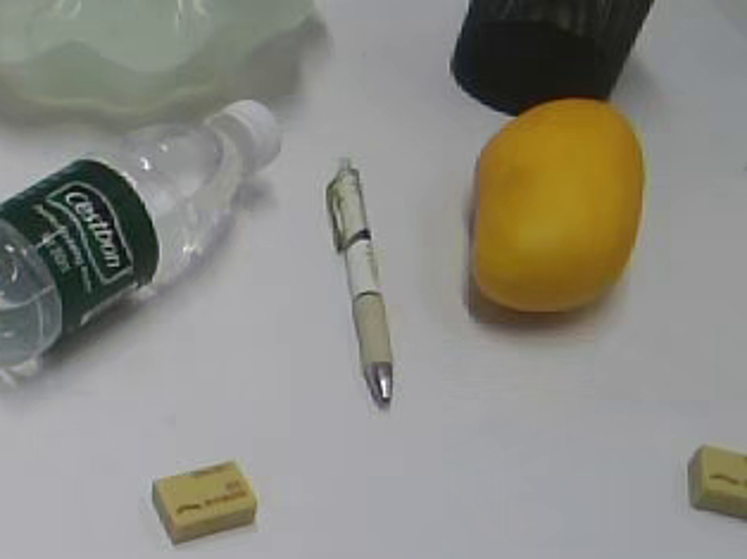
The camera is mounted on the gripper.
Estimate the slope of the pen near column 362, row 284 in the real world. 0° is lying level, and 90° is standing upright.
0 deg
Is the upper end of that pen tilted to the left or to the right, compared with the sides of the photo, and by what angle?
11 deg to the left
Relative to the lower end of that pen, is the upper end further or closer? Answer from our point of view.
further
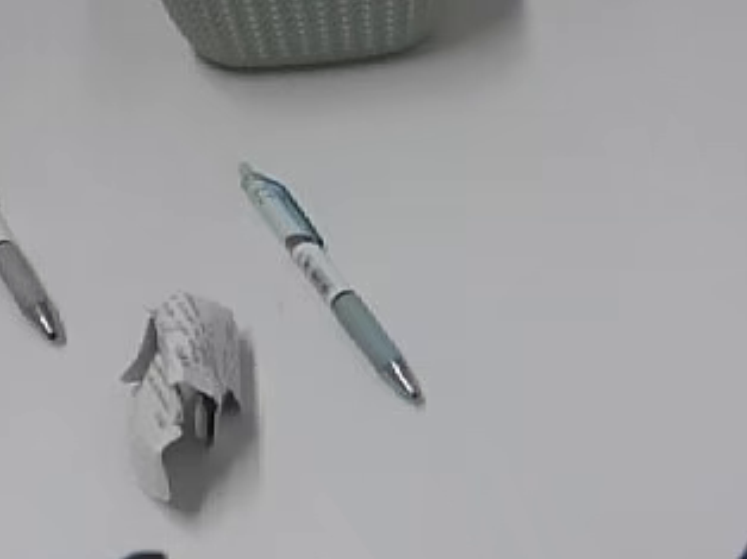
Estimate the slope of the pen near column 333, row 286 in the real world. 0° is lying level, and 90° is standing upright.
2 deg
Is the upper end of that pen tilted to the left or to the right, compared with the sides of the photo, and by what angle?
36 deg to the left
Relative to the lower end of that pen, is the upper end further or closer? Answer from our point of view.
further
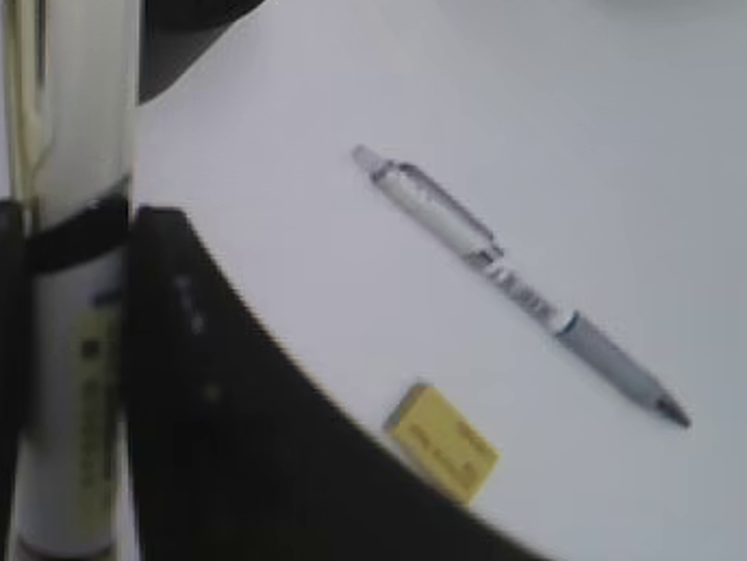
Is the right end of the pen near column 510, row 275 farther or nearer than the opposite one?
farther
